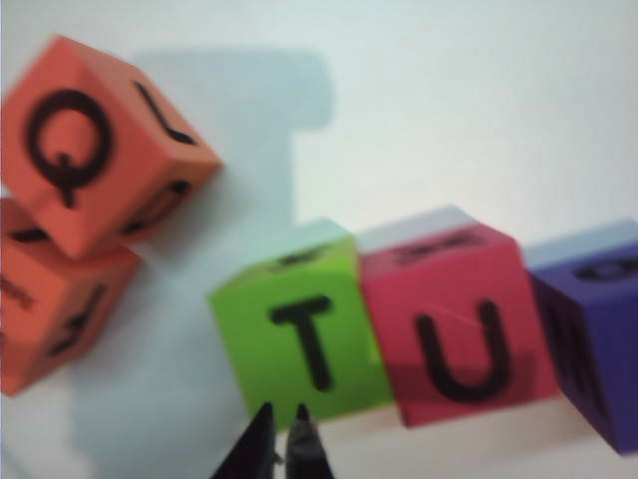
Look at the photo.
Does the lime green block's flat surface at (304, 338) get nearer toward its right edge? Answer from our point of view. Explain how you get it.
Normal (right, down, forward): [-0.13, 0.10, -0.99]
Result: Yes.
